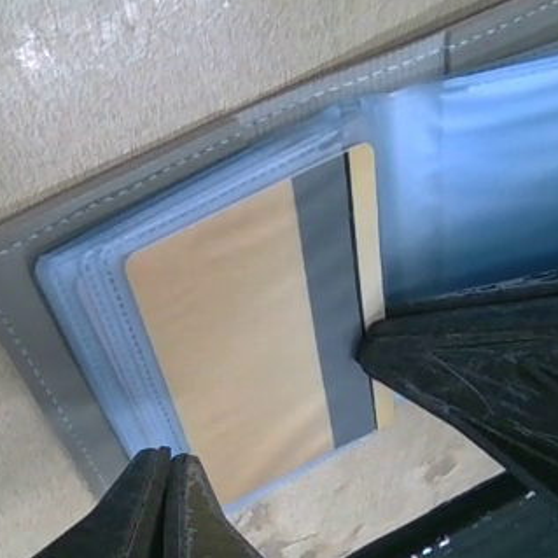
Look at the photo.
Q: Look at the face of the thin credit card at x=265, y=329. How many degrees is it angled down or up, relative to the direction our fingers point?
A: up by 9 degrees
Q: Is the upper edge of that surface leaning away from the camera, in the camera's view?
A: no
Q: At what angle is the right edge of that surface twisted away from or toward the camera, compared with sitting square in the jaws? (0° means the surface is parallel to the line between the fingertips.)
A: away by 21 degrees
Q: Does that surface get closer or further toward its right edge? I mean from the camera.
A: further
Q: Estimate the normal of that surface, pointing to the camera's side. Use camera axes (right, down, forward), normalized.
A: [0.42, 0.53, -0.73]
